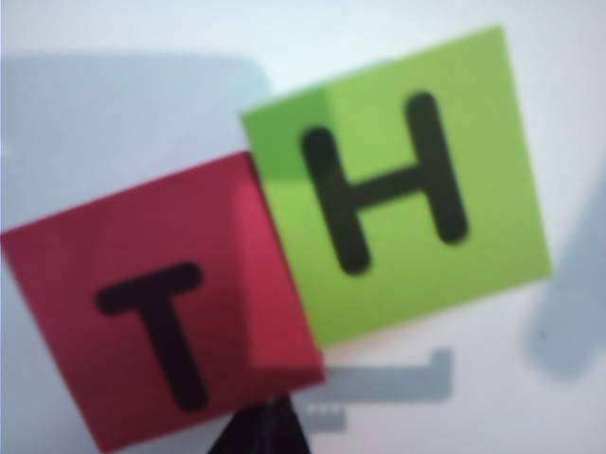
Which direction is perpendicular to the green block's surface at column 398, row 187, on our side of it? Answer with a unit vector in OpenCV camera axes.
x=0.01, y=0.17, z=-0.99
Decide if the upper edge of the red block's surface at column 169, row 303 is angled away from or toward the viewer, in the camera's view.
toward
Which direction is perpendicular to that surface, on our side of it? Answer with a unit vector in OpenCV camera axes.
x=0.02, y=0.18, z=-0.98
